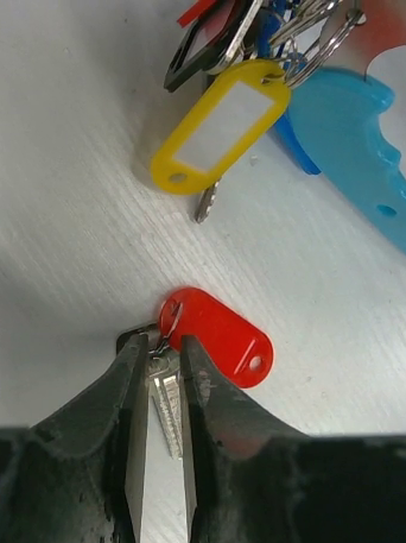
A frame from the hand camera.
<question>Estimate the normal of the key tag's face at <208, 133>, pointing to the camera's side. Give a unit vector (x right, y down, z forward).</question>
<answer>[0.11, 0.83, -0.54]</answer>
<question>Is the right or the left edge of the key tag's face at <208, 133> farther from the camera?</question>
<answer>The right edge</answer>
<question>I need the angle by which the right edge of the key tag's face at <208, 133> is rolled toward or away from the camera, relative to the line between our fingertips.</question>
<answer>Away from the camera by 4°</answer>
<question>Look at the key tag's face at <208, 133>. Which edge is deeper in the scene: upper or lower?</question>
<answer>The lower edge</answer>
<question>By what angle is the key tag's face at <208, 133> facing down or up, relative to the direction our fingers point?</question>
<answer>Down by 8°</answer>
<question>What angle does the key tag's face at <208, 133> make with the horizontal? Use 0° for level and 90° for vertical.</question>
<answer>49°</answer>
